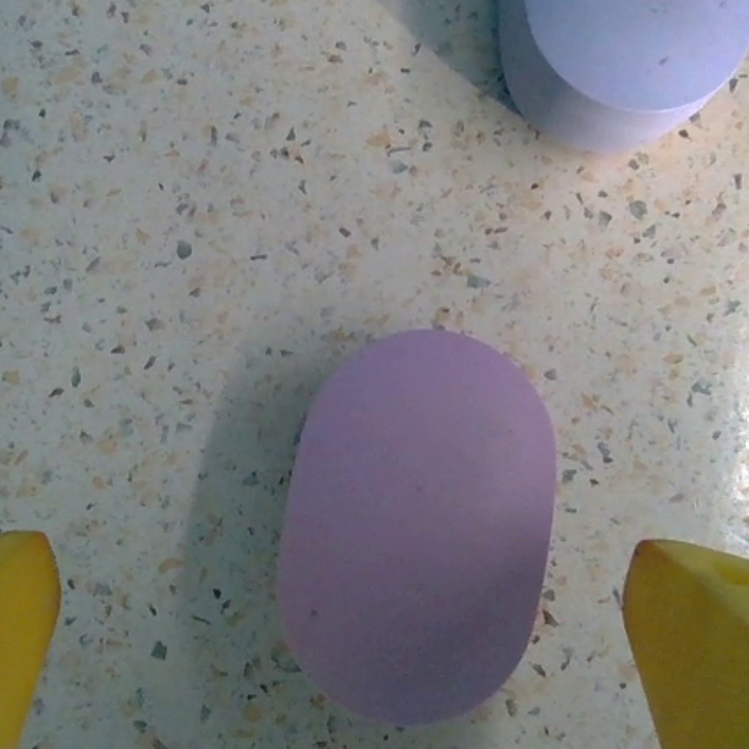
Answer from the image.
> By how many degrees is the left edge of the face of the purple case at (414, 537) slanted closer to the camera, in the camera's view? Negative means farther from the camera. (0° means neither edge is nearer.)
6
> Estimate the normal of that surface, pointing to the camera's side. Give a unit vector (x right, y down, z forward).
(0.06, -0.08, -1.00)
